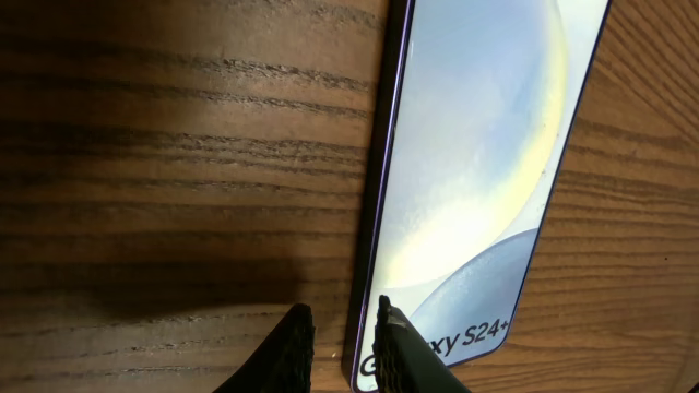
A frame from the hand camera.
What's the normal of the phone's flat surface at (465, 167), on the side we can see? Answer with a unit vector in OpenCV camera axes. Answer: [0.41, 0.33, -0.85]
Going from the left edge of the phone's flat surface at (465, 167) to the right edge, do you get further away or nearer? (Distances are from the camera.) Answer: Further away
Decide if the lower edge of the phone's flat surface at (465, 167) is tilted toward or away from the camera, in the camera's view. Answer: Away
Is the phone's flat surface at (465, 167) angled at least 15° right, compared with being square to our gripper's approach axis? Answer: Yes
